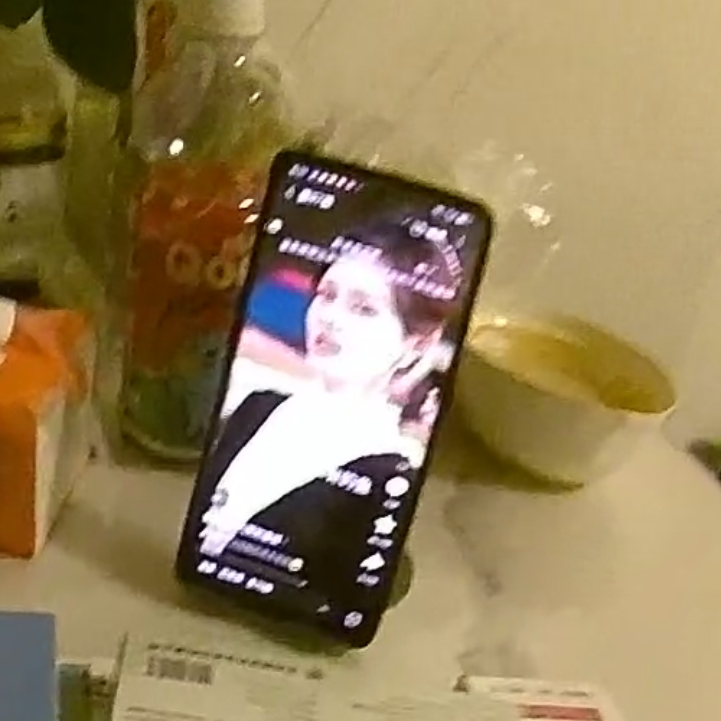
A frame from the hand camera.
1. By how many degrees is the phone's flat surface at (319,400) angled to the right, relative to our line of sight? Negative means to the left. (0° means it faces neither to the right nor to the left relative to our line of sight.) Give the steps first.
Normal (right, down, forward): x=-0.09, y=-0.01, z=-1.00
Result: -7
